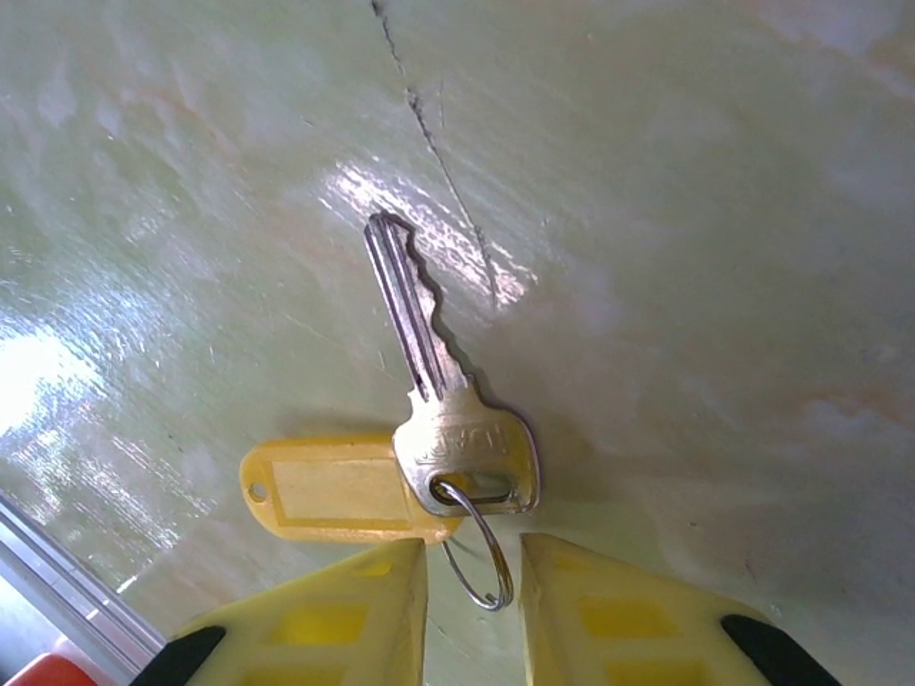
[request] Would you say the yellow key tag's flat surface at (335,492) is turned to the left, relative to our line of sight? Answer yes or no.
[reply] Yes.
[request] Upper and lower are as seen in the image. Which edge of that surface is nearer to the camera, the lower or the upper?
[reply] Upper.
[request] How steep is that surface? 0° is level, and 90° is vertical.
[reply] 7 degrees.
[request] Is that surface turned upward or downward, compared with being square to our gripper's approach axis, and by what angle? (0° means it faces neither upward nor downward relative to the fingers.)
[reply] 3 degrees up.
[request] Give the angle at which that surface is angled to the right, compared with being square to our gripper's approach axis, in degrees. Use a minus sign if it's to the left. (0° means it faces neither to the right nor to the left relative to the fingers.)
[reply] -21
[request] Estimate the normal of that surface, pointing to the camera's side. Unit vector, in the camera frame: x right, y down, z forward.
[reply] (-0.37, 0.36, -0.86)
